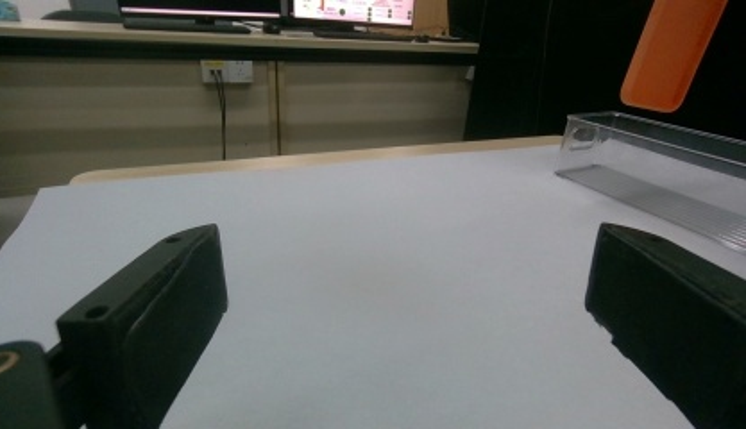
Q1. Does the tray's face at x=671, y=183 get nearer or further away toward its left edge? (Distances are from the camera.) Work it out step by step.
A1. Normal (right, down, forward): (-0.79, 0.44, -0.43)
Result: Further away.

